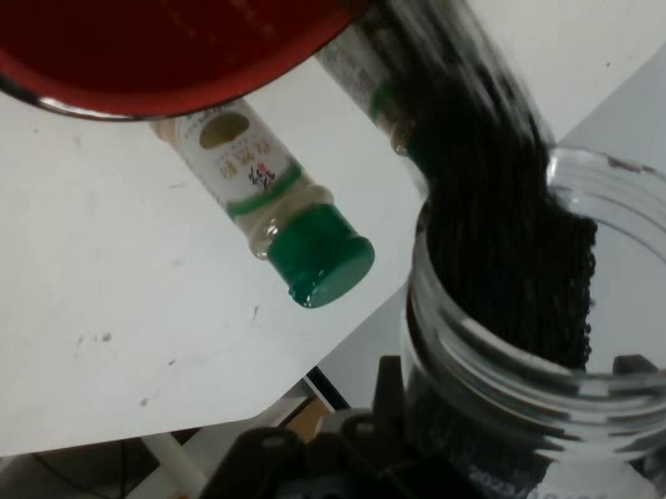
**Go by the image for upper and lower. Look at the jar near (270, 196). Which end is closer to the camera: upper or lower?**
lower

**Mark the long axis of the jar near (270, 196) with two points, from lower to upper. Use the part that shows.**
(350, 288) and (183, 96)

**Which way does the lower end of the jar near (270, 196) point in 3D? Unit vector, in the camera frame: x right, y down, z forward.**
x=0.62, y=0.72, z=-0.31

